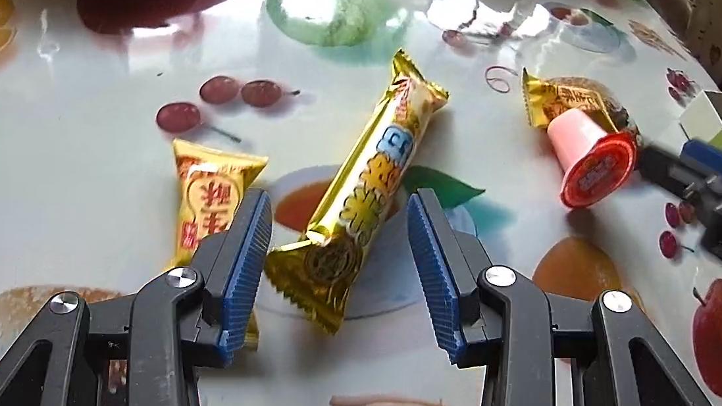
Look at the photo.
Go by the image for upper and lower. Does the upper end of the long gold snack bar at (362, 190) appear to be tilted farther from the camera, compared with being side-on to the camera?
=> yep
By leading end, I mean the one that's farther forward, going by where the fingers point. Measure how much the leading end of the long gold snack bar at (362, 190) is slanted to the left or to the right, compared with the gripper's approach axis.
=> 29 degrees to the right
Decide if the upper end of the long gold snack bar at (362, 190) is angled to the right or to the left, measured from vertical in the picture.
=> to the right
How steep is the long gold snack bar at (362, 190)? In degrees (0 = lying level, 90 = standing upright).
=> 1 degree
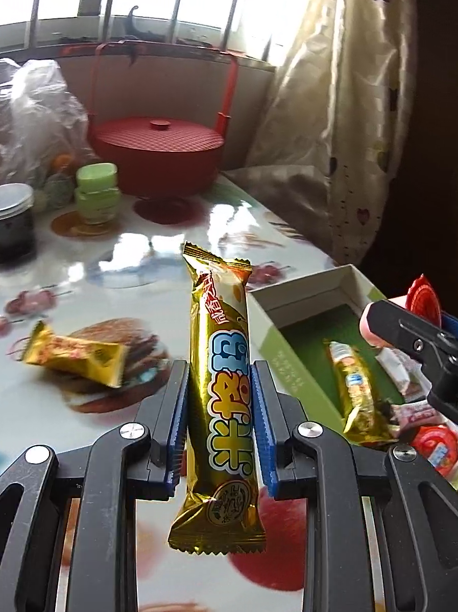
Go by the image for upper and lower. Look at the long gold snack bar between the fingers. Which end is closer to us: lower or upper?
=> the lower end
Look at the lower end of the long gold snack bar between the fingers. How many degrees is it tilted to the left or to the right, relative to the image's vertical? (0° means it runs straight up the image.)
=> 1 degree to the right
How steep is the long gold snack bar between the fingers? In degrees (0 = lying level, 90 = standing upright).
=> 9 degrees
